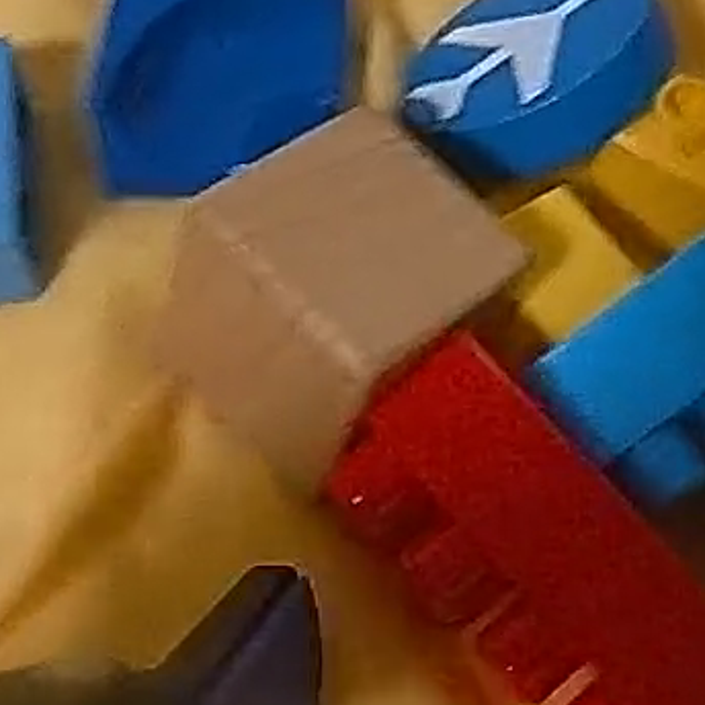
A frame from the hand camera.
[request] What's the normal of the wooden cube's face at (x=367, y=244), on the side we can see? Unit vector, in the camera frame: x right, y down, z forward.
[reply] [0.21, -0.52, -0.83]
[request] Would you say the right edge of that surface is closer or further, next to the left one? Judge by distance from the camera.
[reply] Further
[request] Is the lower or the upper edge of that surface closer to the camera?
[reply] Lower
